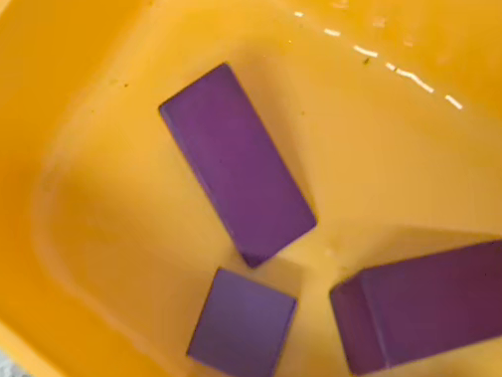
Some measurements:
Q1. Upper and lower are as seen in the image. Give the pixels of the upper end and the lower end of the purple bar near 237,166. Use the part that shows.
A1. 191,83 and 283,249

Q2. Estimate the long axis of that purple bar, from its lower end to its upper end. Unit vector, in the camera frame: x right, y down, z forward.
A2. [-0.51, -0.86, 0.01]

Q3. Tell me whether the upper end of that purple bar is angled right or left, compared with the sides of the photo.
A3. Left

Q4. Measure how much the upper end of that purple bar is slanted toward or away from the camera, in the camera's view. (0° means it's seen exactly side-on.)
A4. Away by 3°

